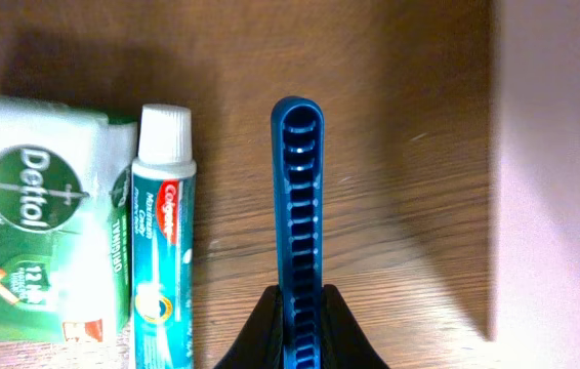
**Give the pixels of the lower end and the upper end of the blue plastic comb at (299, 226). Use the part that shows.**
(301, 368) and (298, 96)

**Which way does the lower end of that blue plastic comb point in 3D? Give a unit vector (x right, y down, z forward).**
x=0.02, y=0.97, z=0.23

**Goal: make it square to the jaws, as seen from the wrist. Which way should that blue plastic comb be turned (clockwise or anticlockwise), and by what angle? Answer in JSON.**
{"turn": "clockwise", "degrees": 1}

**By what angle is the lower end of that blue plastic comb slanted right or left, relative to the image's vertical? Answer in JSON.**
{"direction": "right", "degrees": 1}

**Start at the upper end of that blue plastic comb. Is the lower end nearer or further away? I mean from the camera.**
Further away.

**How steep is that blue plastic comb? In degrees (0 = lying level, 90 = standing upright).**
2 deg.

